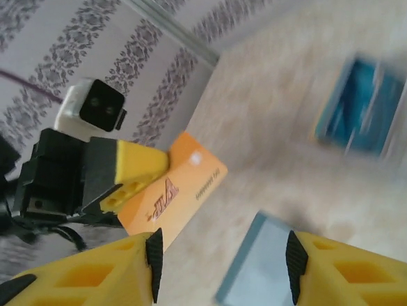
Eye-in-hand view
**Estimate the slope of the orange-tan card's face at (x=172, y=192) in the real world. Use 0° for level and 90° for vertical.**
31°

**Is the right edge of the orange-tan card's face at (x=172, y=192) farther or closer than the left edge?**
closer

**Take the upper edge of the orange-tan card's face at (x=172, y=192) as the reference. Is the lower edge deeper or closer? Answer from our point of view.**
closer

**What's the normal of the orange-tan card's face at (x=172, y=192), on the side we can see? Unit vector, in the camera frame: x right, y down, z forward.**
[-0.48, -0.30, -0.83]

